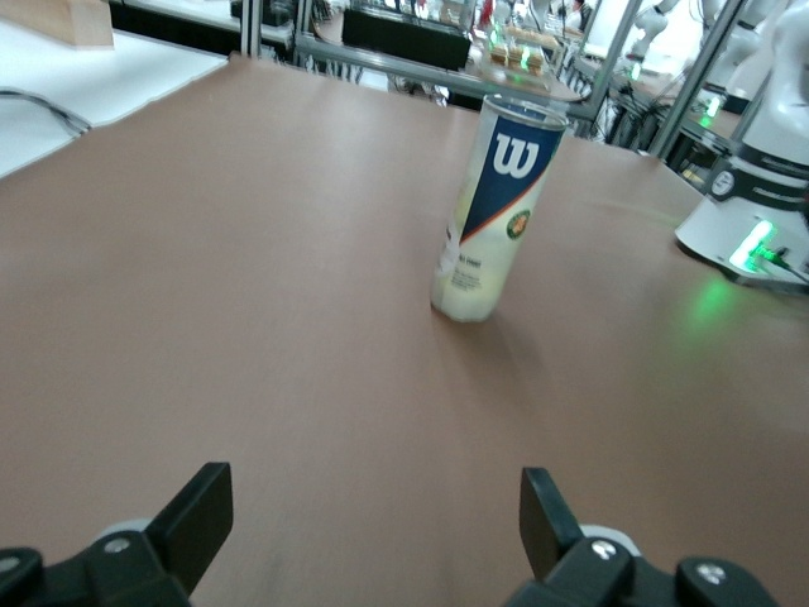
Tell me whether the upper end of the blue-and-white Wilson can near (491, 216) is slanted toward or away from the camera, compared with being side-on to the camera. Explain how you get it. Ends: upper (529, 102); lower (456, 320)
Axis, lower to upper (right, down, forward): [0.20, -0.80, -0.57]
Result: toward the camera
